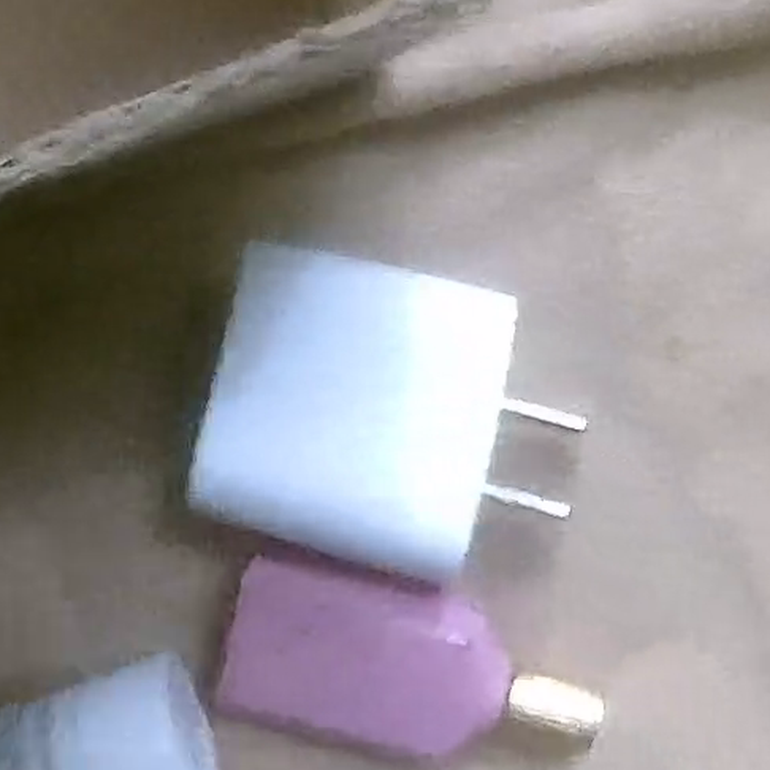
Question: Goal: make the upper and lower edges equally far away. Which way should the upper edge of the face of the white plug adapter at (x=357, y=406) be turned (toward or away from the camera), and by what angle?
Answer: turn it 5 degrees toward the camera

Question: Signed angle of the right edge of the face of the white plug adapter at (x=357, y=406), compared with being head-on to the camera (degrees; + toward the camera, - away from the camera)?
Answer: -1

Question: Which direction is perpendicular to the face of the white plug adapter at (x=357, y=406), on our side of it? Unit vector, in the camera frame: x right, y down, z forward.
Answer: [0.04, -0.10, -0.99]

